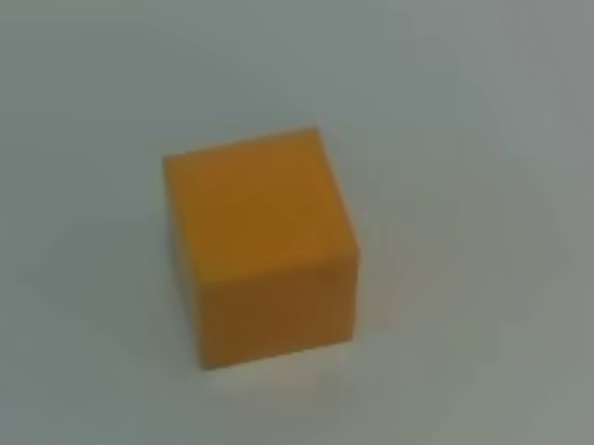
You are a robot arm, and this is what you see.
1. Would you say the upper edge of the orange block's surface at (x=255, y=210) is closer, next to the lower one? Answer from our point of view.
no
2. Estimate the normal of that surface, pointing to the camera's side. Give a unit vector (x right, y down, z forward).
x=-0.01, y=-0.57, z=-0.82
